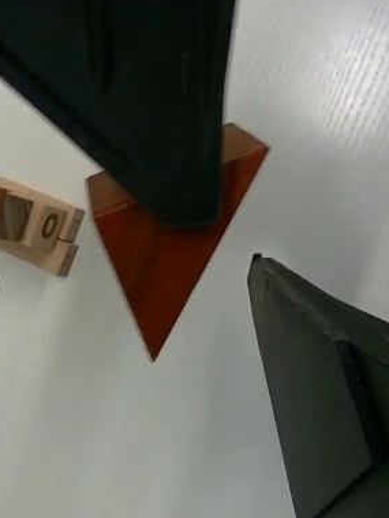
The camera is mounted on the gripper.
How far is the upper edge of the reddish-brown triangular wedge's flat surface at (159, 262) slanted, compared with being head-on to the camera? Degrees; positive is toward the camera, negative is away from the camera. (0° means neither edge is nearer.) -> 27
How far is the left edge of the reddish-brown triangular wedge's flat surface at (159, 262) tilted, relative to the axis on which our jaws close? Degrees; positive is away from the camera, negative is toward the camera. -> -7
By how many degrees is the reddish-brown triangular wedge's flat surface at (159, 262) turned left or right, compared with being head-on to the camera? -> 10 degrees right
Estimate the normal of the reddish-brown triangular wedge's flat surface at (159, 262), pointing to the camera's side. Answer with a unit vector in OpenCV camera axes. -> x=0.22, y=0.45, z=-0.87
